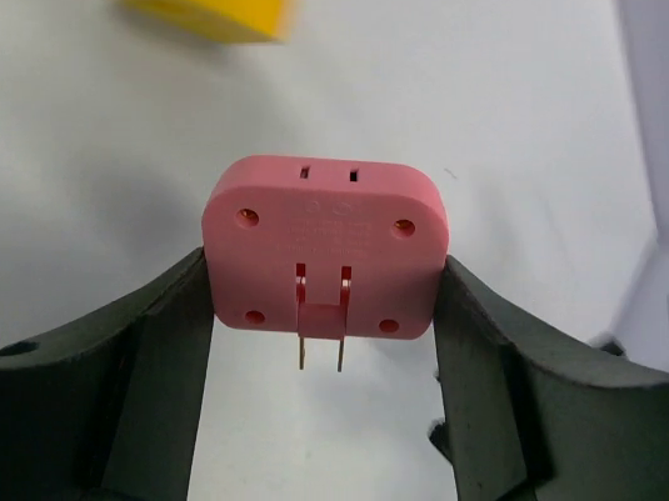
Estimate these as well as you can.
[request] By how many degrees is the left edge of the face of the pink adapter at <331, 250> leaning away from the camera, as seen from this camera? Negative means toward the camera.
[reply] 4
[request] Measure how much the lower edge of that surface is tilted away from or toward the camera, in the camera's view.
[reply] away from the camera by 39 degrees
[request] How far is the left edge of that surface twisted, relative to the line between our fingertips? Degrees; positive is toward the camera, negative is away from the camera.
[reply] -1
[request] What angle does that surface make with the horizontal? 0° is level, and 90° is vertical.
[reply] 45 degrees
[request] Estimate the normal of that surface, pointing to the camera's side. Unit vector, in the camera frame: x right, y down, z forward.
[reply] (-0.05, 0.62, -0.78)
